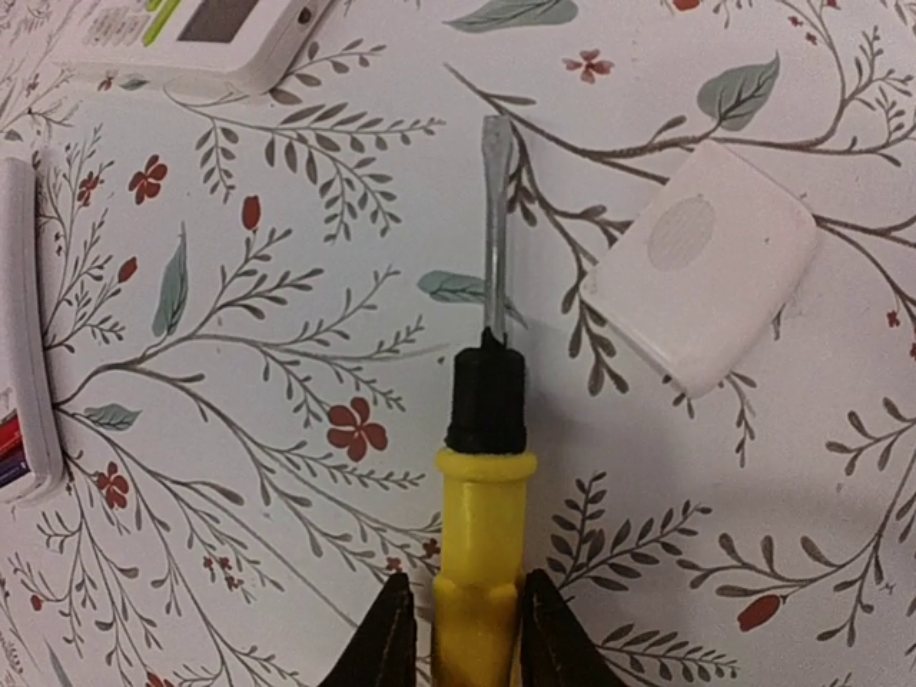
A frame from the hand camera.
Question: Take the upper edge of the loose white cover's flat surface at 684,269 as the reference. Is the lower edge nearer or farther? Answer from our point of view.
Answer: Nearer.

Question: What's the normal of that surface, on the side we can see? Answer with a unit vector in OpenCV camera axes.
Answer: [-0.18, -0.07, -0.98]

